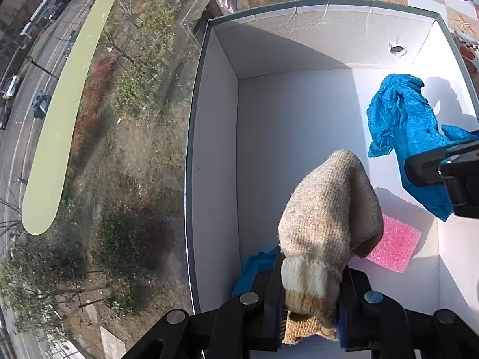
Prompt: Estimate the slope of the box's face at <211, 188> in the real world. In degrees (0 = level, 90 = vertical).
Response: 89 degrees

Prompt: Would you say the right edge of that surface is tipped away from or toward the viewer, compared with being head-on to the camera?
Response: away from the viewer

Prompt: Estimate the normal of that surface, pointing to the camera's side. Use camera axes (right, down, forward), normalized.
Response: (0.95, -0.07, -0.29)

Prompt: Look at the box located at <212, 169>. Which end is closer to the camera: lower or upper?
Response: the lower end

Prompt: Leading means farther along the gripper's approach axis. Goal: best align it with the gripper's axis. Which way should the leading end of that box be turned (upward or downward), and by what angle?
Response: turn it downward by 66 degrees

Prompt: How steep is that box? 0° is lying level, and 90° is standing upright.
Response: 1 degree

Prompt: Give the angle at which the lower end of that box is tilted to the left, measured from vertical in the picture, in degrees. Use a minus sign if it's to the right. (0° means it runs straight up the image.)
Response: 1

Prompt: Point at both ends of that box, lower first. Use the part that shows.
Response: <220, 310> and <227, 30>

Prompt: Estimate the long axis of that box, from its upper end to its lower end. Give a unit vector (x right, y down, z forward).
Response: (0.01, 0.98, -0.21)

